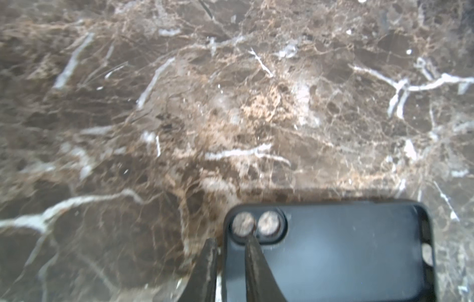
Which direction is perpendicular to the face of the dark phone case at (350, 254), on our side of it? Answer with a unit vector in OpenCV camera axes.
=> (0.13, -0.08, -0.99)
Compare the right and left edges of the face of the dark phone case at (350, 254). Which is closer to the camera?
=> left
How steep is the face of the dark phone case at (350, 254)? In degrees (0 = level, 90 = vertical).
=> 1 deg
